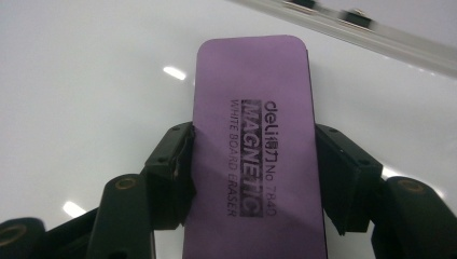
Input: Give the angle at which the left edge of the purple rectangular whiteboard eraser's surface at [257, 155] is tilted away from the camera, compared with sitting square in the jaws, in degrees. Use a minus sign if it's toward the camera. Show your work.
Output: Normal (right, down, forward): (-0.12, -0.26, -0.96)
Line between the fingertips: (1.00, 0.01, 0.01)
Result: 7
